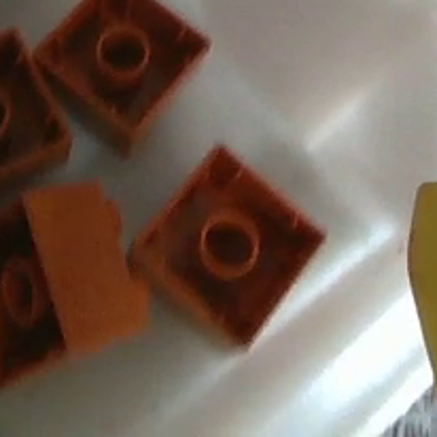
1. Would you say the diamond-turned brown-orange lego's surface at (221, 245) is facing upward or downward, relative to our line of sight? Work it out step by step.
Normal (right, down, forward): x=0.14, y=-0.24, z=-0.96
Result: up
